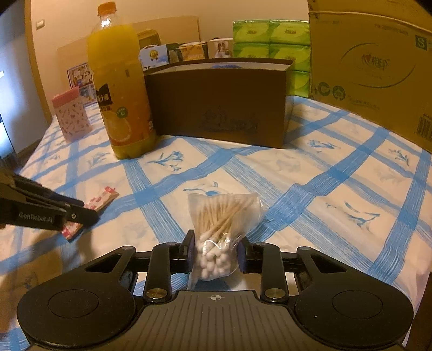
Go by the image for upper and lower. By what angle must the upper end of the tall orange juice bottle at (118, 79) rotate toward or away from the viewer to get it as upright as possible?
turn it toward the viewer by 6°
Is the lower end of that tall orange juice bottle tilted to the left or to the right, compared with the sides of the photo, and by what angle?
right by 11°
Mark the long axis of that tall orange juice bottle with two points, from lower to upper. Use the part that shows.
(137, 156) and (108, 2)
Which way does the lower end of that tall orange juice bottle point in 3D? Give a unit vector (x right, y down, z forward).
x=0.10, y=0.85, z=0.51
